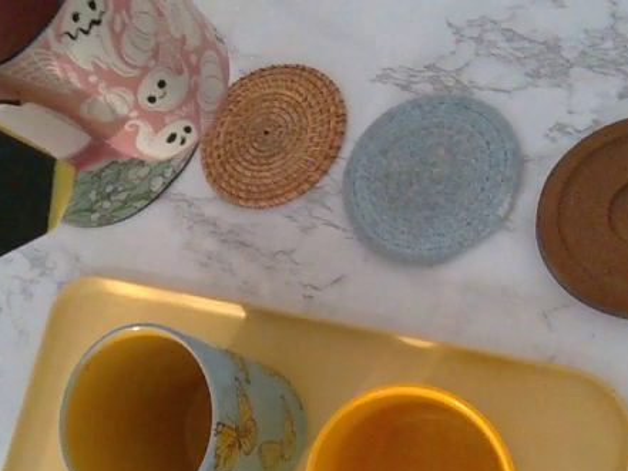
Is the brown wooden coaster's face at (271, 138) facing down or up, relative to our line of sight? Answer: Up
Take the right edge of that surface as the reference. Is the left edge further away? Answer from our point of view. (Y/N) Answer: Y
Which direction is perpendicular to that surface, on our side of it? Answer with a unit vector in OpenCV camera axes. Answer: [-0.32, -0.37, -0.87]
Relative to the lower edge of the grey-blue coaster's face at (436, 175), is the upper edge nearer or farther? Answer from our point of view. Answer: Farther
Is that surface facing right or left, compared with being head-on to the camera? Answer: Left
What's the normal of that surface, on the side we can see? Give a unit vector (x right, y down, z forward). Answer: [-0.32, -0.37, -0.87]
